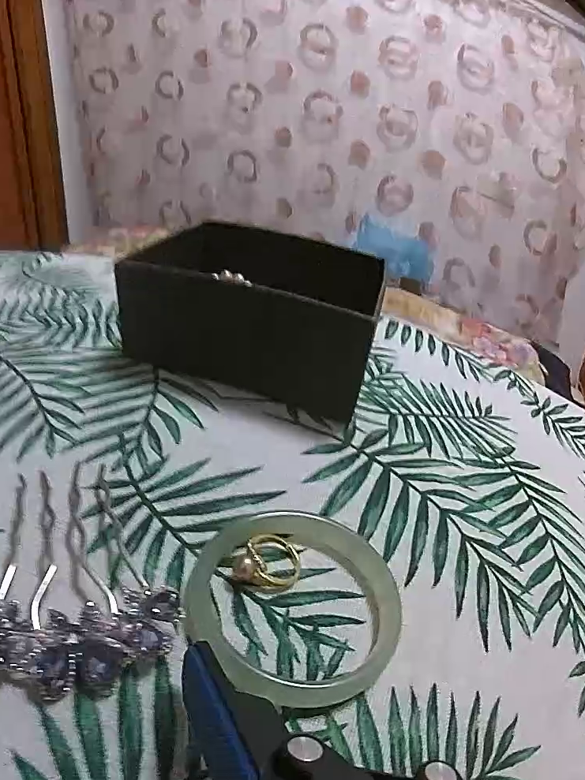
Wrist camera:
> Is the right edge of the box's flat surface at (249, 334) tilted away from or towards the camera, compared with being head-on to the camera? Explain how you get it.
Normal (right, down, forward): (-0.26, 0.47, -0.84)
Result: towards the camera
